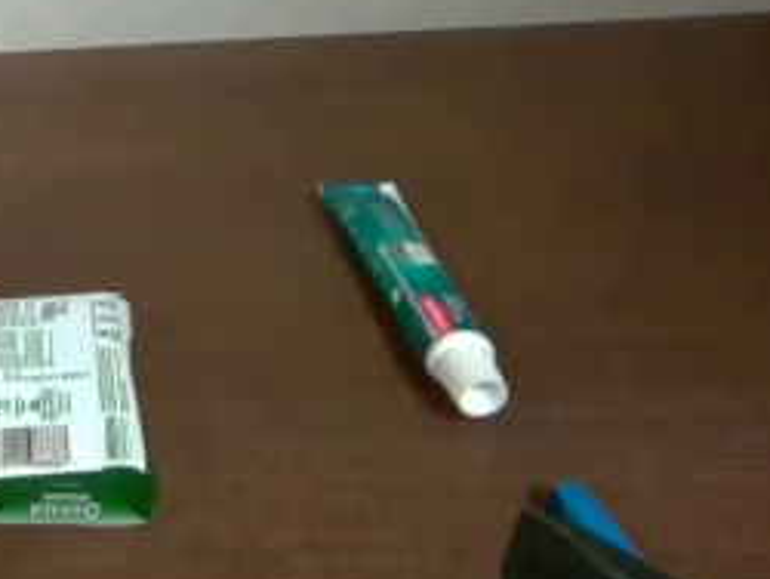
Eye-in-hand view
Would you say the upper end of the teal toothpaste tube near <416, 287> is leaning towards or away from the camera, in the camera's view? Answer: Away.
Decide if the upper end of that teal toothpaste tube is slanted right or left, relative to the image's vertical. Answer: Left.
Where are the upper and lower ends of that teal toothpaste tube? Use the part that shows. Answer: <343, 170> and <494, 412>
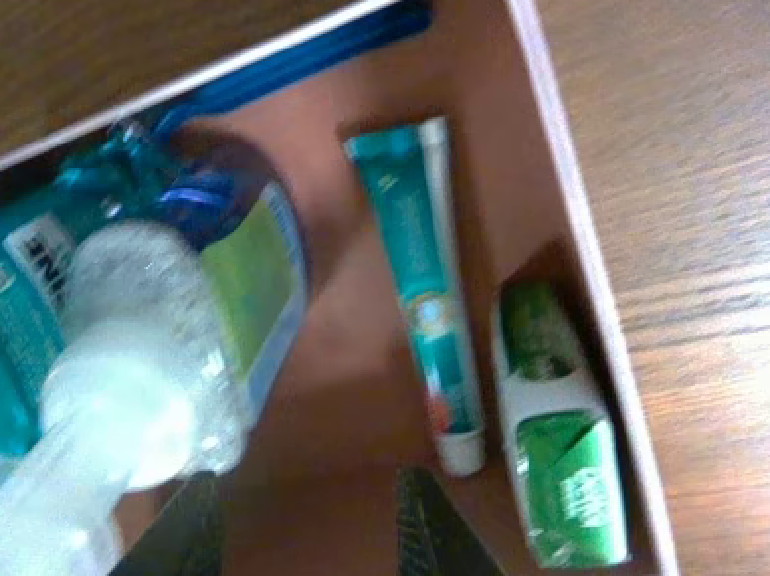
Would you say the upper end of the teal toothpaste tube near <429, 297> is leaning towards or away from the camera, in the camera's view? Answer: Towards.
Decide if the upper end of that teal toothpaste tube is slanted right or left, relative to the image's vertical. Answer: Left.
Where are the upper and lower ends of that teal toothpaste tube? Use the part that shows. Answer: <392, 127> and <468, 475>
